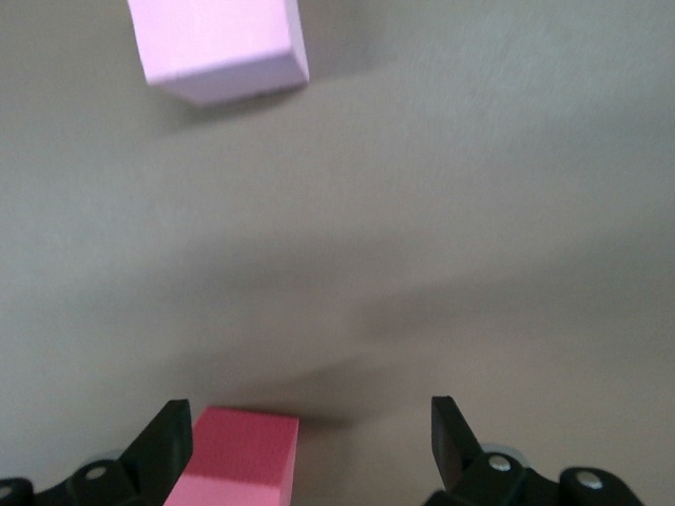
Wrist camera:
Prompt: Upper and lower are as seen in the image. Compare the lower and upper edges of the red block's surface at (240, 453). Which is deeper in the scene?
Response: upper

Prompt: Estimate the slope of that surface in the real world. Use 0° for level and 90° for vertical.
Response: 89 degrees

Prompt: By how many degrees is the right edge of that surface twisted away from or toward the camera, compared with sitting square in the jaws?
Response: 6 degrees away

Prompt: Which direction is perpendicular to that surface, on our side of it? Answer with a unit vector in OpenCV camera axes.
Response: (0.08, -0.98, -0.20)

